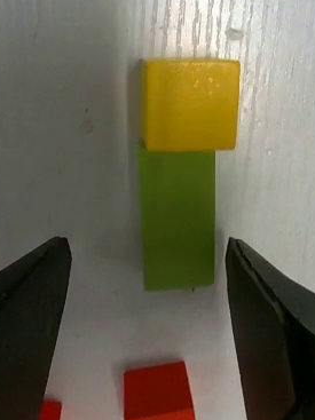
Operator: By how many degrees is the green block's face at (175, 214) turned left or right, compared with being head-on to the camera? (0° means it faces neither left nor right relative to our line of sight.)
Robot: Right by 11 degrees.
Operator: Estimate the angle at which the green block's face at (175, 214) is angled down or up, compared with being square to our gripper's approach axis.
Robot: Up by 29 degrees.
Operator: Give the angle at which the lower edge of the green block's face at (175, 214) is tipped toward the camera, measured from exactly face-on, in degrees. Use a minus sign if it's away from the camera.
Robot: -24
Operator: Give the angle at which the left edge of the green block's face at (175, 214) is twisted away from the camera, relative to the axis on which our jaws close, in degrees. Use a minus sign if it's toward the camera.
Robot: -9
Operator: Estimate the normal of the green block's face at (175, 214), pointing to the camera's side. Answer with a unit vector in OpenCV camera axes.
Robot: x=0.14, y=0.38, z=-0.91
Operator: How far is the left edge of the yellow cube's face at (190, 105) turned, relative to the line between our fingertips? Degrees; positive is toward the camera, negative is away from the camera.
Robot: 6
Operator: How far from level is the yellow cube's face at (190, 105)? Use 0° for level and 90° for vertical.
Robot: 1 degree.
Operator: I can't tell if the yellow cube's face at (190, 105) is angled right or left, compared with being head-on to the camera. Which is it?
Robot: Right.
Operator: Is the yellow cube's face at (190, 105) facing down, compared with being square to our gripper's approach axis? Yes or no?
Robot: No.
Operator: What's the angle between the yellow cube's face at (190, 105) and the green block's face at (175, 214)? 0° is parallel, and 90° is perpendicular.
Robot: 4 degrees.
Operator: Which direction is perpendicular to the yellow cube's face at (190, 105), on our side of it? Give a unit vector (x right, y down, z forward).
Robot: x=0.09, y=0.34, z=-0.94
